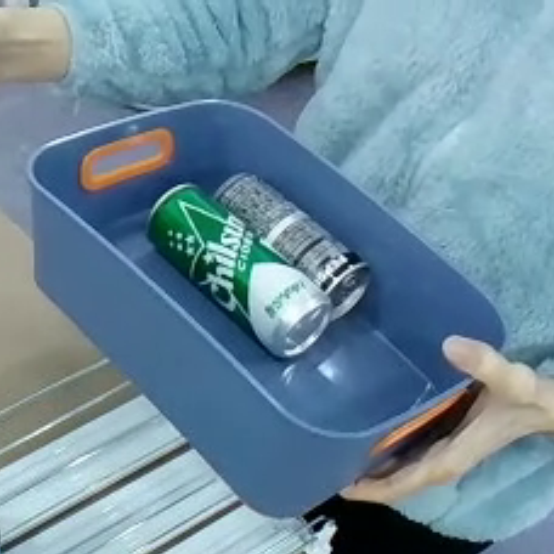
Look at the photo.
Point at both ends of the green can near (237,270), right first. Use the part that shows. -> (314,341) and (158,200)
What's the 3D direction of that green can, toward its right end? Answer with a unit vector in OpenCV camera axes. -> [0.66, 0.61, -0.44]
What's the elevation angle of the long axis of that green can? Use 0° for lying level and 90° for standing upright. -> 0 degrees
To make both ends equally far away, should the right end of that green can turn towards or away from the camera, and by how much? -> turn it 28 degrees away from the camera
